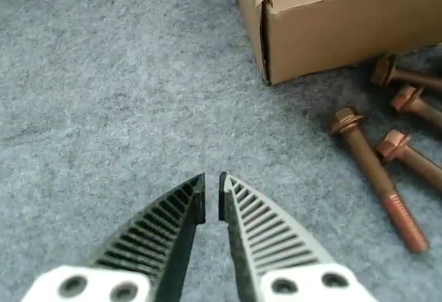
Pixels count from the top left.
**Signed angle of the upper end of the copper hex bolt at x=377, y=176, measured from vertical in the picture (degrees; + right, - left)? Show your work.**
Ends: upper x=337, y=110; lower x=422, y=252
Result: -31

